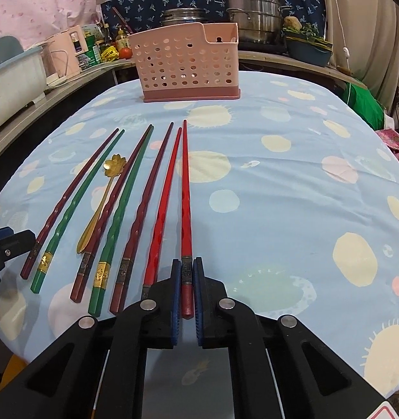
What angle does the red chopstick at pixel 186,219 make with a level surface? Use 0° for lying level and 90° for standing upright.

2 deg.

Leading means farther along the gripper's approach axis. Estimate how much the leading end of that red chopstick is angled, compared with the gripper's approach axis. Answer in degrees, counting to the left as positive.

1

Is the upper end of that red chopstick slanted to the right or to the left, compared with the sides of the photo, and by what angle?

Left by 1 deg.

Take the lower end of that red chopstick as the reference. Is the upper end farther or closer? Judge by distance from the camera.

Farther.

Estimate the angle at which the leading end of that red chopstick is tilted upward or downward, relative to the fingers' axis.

Up by 36 deg.

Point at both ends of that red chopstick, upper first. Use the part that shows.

184,120 and 188,318

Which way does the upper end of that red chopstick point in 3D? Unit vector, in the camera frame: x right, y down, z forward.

[-0.05, -0.75, 0.65]

